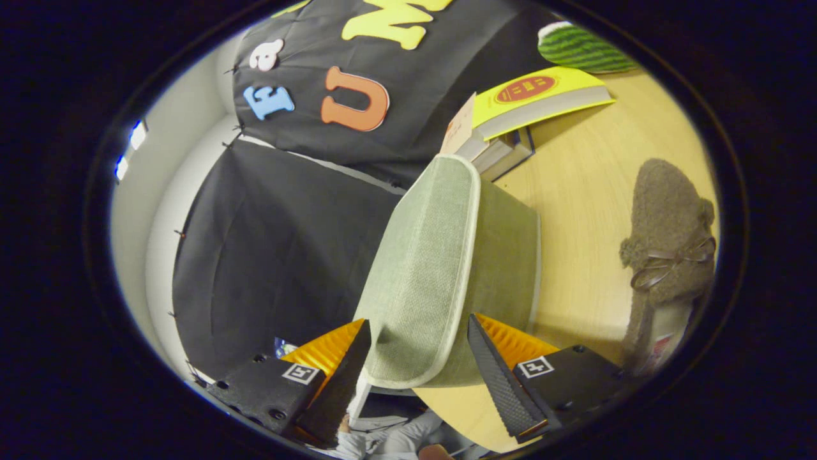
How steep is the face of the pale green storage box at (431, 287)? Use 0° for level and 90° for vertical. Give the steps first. Normal (right, down, forward): [0.06, -0.40, -0.92]
Up: [-0.88, -0.40, -0.24]
Result: 71 degrees
